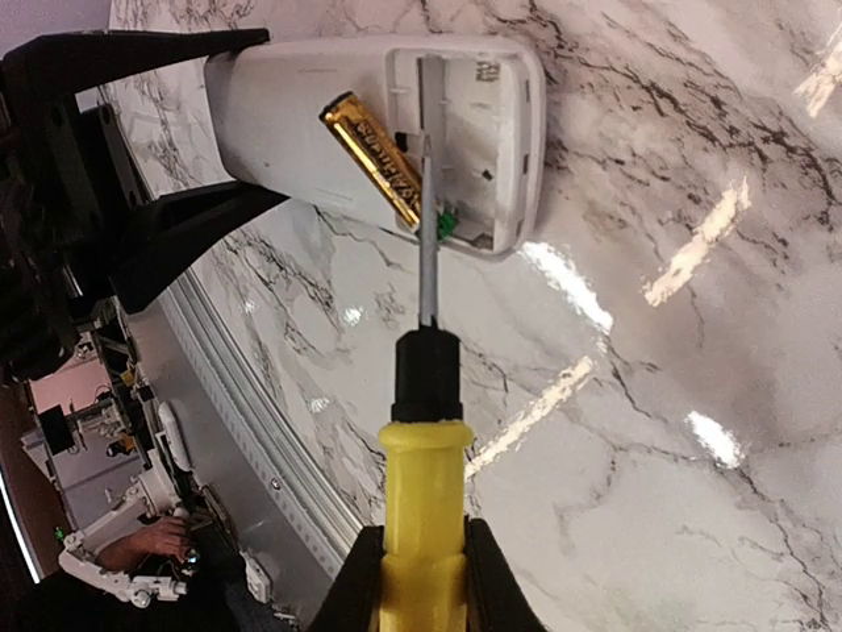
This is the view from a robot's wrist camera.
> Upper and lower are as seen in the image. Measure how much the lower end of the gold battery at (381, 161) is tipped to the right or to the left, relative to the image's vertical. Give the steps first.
Ends: lower (426, 224); upper (335, 99)
Result: to the right by 36 degrees
